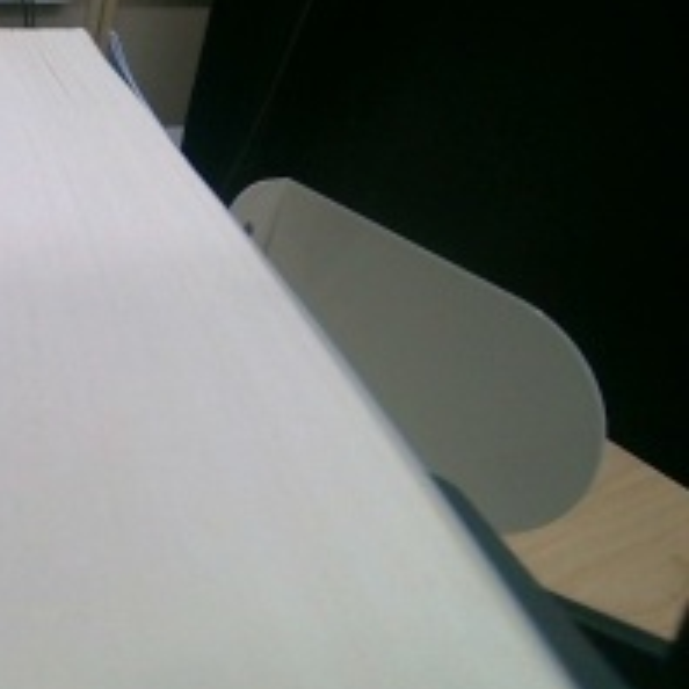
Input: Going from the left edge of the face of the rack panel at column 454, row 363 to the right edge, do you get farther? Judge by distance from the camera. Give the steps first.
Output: Normal (right, down, forward): [-0.63, 0.16, -0.76]
Result: no
